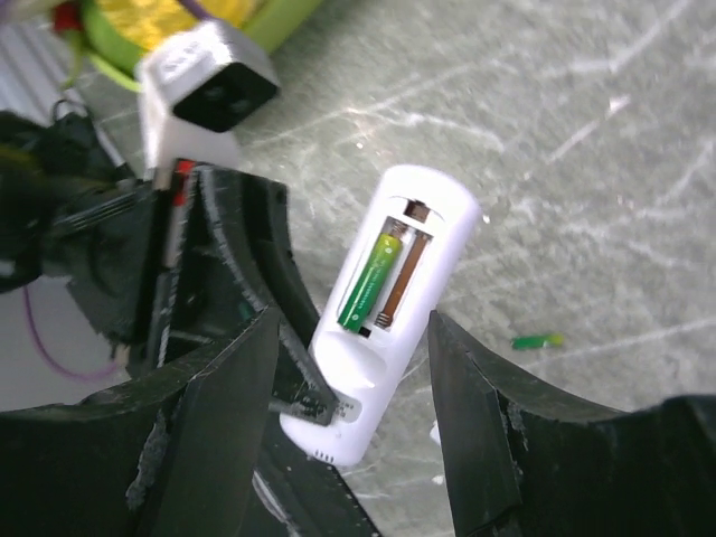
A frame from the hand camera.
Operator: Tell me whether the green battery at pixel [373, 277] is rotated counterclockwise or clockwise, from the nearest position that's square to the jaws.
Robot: CW
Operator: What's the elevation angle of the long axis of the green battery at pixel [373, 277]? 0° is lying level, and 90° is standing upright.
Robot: 8 deg
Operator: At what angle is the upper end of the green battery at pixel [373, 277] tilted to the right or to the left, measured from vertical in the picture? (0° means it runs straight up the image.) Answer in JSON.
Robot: {"direction": "right", "degrees": 26}
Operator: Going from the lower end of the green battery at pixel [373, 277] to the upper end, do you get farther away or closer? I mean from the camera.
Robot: closer
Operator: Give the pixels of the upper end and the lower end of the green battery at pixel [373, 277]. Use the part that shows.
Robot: [398, 225] and [347, 329]
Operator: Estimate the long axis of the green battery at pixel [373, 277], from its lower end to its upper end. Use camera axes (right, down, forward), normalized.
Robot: x=0.43, y=-0.89, z=-0.13
